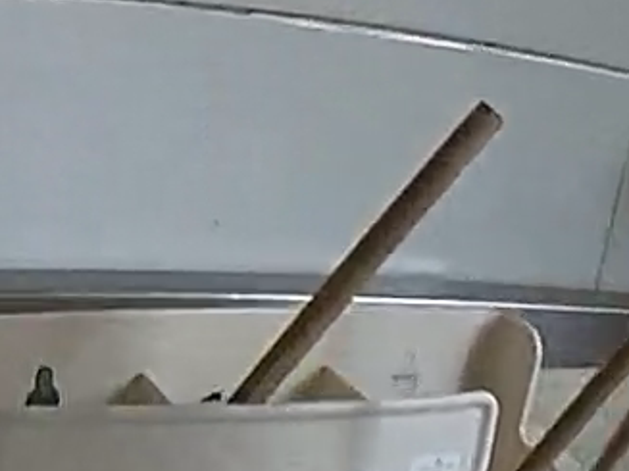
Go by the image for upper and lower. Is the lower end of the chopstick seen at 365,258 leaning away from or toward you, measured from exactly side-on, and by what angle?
Away from me by 8°.
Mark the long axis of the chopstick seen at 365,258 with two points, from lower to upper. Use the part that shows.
238,409 and 493,109
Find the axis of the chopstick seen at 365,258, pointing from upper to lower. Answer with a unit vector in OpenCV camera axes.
x=-0.63, y=0.76, z=0.15
